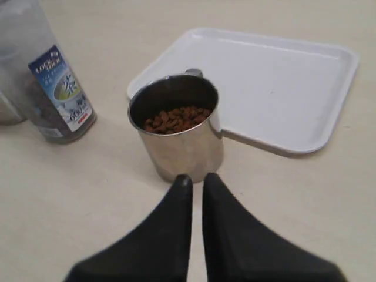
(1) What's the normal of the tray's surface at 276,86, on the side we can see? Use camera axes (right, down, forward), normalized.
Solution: (-0.15, -0.67, -0.73)
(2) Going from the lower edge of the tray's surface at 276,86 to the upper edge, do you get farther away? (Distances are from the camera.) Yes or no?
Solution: yes
